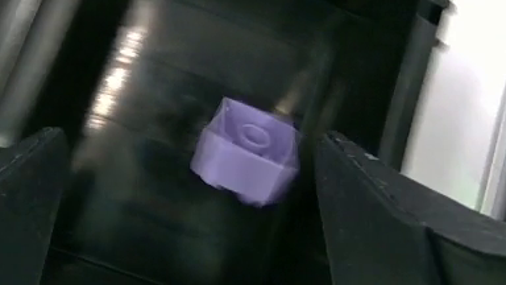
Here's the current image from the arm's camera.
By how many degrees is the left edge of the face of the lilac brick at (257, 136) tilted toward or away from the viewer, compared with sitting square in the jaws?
8° toward

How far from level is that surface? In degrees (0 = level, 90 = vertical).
1°

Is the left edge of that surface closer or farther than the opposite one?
closer

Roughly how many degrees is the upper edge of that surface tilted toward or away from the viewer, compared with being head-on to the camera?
4° away

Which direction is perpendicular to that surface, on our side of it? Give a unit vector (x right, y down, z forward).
[0.22, -0.06, -0.97]

